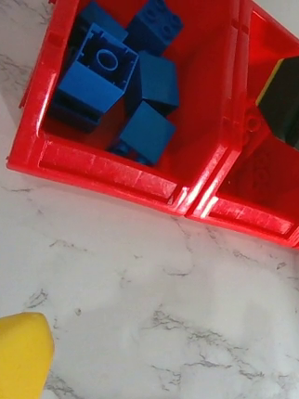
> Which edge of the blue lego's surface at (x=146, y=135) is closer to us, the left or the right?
The left edge.
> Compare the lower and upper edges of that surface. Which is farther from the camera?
The upper edge.
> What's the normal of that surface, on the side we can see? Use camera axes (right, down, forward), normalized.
(0.41, -0.21, -0.89)
